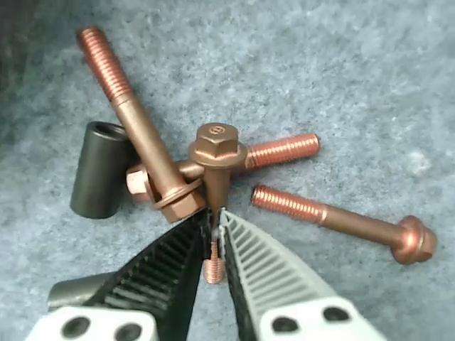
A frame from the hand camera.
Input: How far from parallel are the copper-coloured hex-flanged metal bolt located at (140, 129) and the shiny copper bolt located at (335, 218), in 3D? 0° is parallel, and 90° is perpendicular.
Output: 44 degrees.
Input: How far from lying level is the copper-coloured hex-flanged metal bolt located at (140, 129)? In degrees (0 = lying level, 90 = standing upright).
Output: 15 degrees.
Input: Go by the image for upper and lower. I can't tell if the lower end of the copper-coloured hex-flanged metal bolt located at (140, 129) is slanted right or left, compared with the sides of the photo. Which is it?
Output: Right.
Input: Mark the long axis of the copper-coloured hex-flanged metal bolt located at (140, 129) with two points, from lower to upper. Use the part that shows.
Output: (187, 216) and (85, 29)
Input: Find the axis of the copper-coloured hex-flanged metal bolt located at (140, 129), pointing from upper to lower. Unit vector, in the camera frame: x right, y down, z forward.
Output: x=0.47, y=0.88, z=0.00
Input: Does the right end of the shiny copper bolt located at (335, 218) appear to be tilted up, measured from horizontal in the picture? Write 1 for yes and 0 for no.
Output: 0
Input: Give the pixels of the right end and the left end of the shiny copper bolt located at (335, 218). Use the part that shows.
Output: (435, 249) and (252, 192)
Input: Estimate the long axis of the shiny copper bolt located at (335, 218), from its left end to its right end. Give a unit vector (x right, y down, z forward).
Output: x=0.95, y=0.30, z=-0.01
